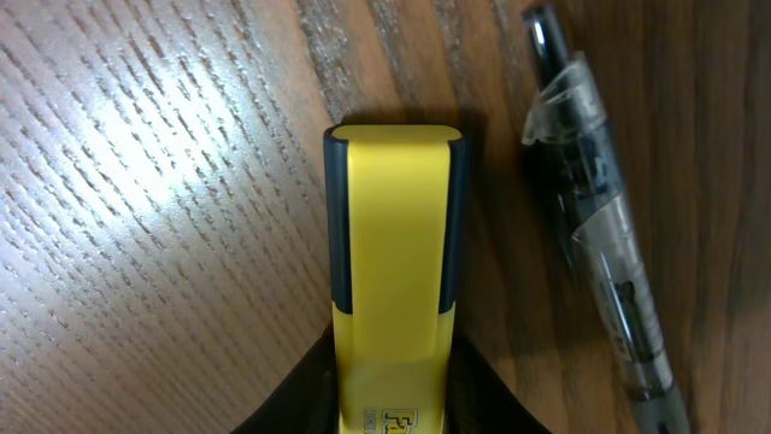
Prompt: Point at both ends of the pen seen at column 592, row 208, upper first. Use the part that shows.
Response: column 525, row 11 and column 666, row 433

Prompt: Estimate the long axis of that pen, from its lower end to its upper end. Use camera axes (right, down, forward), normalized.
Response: [-0.46, -0.81, -0.35]

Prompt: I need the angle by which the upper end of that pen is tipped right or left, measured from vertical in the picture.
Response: 18° left

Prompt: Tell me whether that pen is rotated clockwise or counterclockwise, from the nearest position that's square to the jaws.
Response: counterclockwise

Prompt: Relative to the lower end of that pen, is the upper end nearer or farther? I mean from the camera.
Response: nearer

